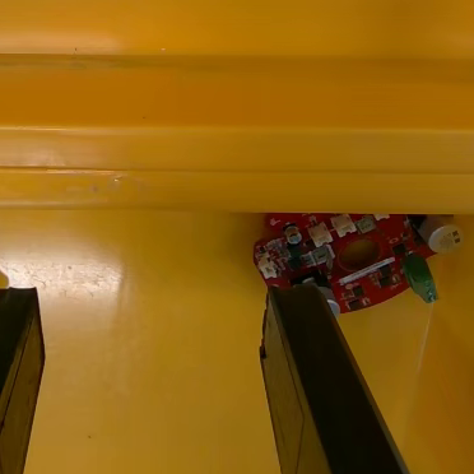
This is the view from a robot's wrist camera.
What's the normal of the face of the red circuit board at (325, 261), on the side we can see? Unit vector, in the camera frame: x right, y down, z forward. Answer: x=0.22, y=0.65, z=-0.72
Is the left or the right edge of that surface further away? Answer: right
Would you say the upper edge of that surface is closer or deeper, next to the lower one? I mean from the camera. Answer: closer
